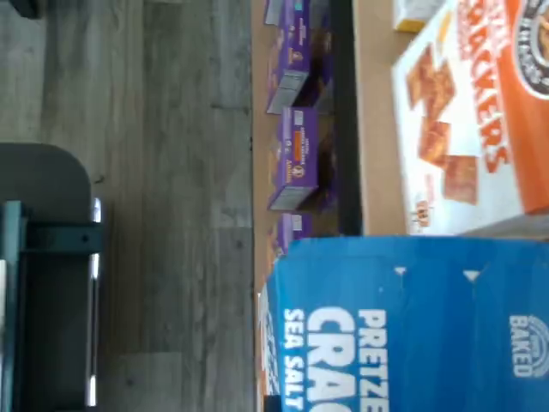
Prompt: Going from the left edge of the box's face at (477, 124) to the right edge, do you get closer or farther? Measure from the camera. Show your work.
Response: Normal (right, down, forward): x=-0.99, y=0.04, z=-0.16
Result: Closer

